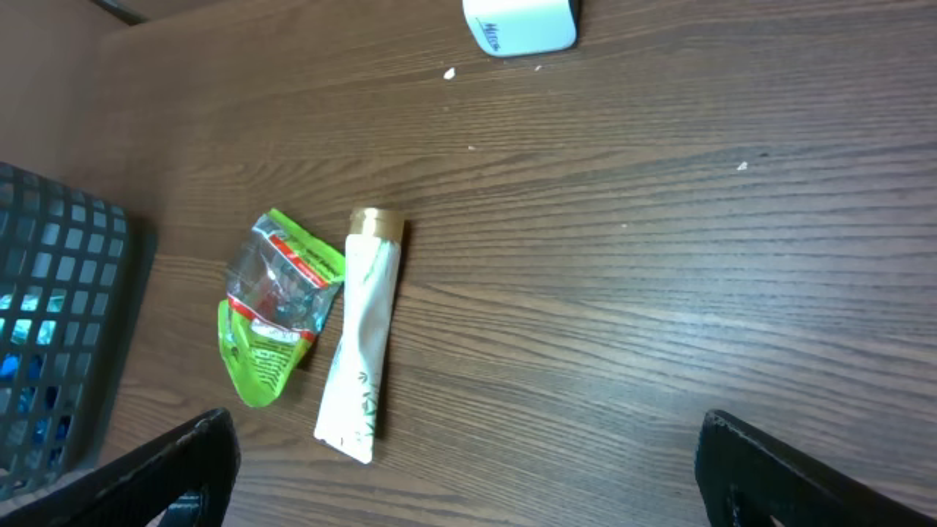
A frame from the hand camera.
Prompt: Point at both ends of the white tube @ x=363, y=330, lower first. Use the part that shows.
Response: x=343, y=461 and x=381, y=209

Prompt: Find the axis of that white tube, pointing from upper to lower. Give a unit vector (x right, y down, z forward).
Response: [-0.13, 0.99, -0.08]

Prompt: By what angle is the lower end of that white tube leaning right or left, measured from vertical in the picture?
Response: Left by 8°

